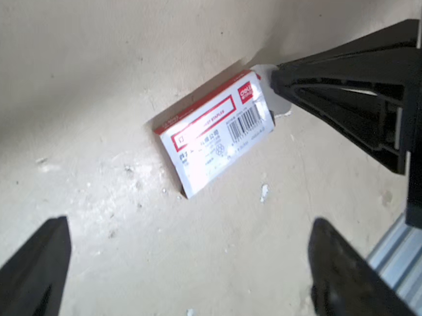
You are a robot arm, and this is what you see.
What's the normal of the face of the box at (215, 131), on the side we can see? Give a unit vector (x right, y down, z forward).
[0.50, 0.28, -0.82]

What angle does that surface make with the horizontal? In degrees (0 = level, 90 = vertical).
2°

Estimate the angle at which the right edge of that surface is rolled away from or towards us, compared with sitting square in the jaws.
25° away

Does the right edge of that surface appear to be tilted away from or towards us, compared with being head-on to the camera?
away

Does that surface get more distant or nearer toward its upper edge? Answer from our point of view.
nearer

